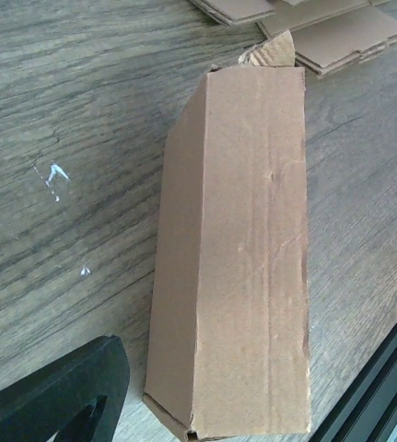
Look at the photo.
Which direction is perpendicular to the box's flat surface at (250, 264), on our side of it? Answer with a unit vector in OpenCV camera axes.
x=-0.13, y=-0.23, z=-0.97
